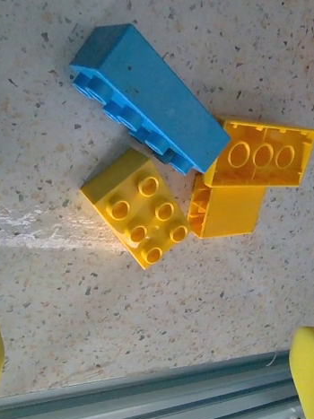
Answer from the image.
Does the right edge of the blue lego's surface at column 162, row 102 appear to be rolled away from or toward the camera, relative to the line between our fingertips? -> Away
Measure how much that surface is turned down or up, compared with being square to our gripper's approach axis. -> 0°
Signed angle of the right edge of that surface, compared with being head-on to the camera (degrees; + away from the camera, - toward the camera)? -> 29
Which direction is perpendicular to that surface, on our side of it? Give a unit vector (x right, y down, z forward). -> (0.47, 0.39, -0.79)
